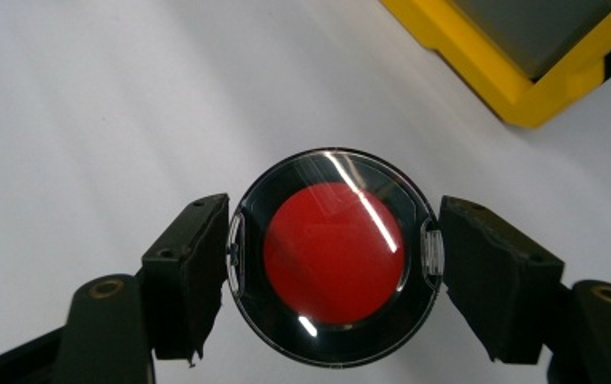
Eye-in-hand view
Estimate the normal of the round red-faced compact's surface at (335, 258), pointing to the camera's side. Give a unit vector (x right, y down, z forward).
(-0.01, -0.16, -0.99)
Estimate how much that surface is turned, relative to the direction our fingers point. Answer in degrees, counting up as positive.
27
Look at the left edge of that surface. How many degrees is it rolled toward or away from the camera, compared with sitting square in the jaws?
2 degrees away from the camera
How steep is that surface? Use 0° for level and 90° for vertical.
5 degrees
